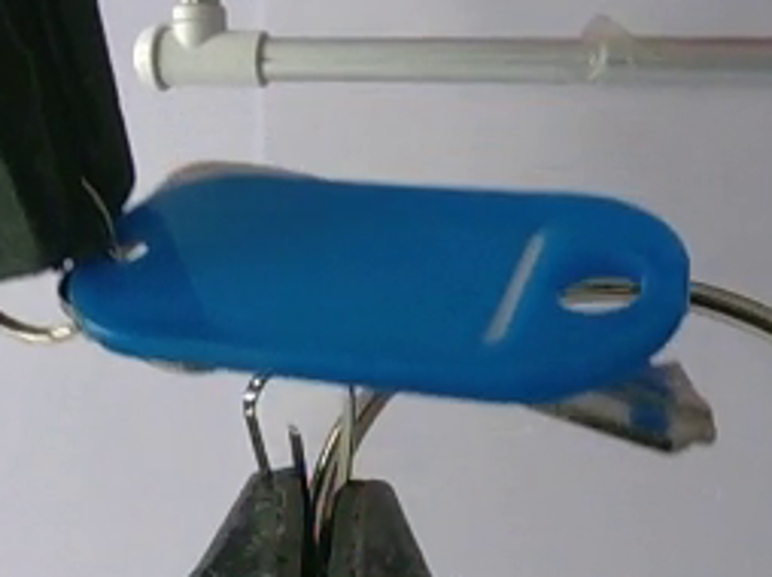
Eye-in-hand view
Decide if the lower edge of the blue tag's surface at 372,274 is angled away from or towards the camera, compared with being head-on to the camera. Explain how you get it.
Normal (right, down, forward): x=-0.13, y=-0.66, z=-0.74
Result: Towards the camera.
